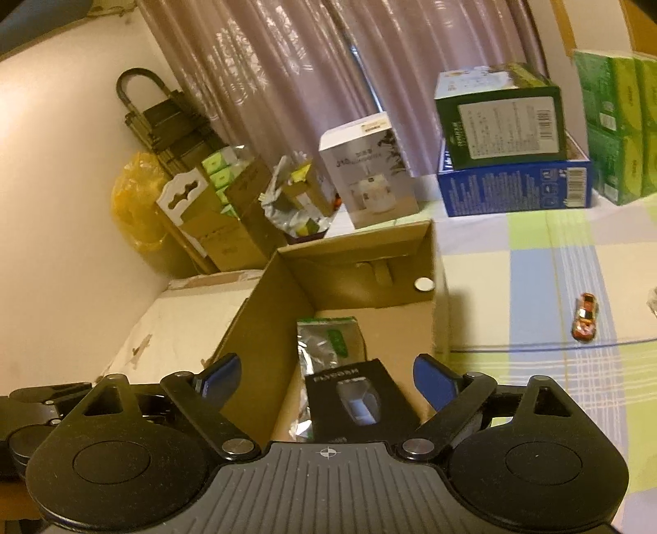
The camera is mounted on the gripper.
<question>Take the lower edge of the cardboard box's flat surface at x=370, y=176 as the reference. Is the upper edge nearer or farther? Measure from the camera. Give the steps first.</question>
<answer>Normal (right, down, forward): x=-0.12, y=0.66, z=-0.74
Result: nearer</answer>
